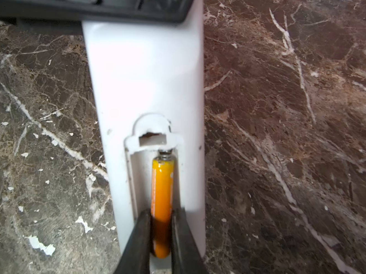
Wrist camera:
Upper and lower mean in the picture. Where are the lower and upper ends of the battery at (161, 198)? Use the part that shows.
(159, 258) and (163, 149)

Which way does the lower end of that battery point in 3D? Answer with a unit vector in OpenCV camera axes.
x=-0.06, y=0.96, z=0.27

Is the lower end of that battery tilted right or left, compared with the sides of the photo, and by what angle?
Left by 2 deg

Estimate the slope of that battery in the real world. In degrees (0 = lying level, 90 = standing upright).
33 deg

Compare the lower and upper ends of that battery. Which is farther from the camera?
Lower

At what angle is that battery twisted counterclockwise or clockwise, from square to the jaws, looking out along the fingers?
Clockwise by 2 deg

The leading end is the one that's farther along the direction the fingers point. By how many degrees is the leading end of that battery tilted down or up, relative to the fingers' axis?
Up by 73 deg

